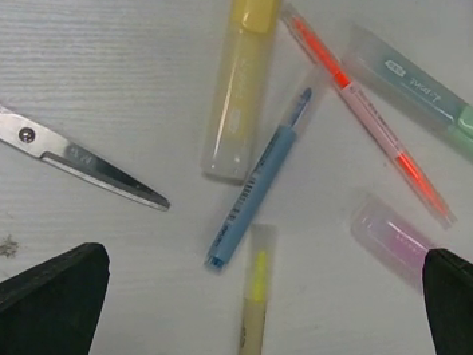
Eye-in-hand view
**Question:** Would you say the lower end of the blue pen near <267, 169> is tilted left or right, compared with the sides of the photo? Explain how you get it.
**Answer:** Ends: lower <211, 267>; upper <324, 69>
Result: left

